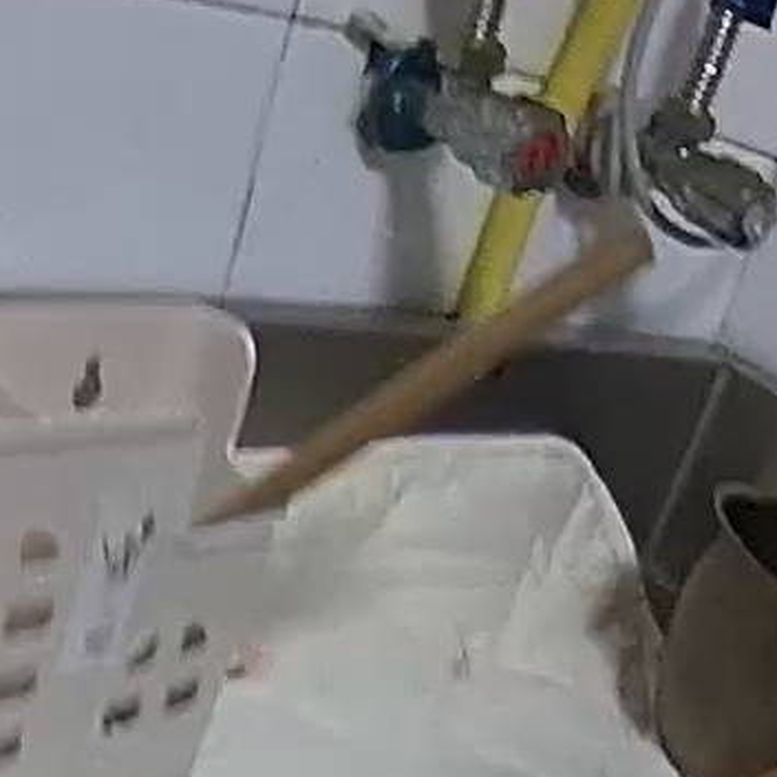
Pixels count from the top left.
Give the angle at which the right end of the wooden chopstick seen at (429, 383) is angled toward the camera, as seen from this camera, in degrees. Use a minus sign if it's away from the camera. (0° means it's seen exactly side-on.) 8
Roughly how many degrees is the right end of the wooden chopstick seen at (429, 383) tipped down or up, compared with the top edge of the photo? Up by 34°.
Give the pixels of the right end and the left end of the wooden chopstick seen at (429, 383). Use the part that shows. (650, 237) and (208, 533)
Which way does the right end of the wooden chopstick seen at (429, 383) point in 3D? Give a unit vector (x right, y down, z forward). [0.81, -0.56, -0.15]
